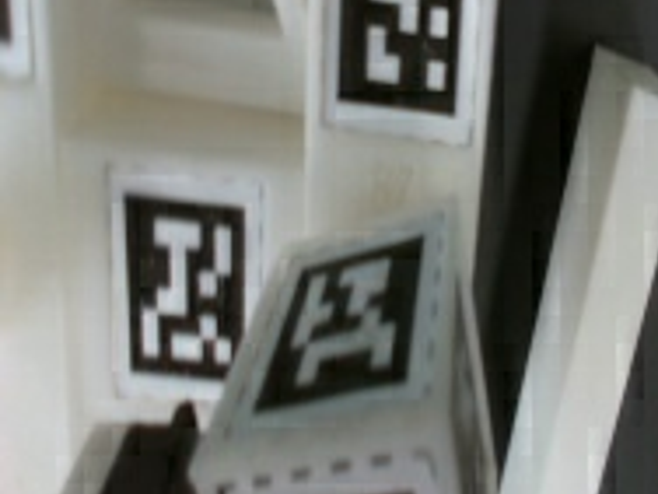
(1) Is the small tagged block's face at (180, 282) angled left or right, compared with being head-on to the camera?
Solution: Left
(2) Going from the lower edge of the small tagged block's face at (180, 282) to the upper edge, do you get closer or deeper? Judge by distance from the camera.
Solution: Closer
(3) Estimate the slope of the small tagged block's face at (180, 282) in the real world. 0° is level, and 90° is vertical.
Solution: 1°
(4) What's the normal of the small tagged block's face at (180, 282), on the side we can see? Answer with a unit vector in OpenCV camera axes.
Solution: (-0.07, 0.43, -0.90)
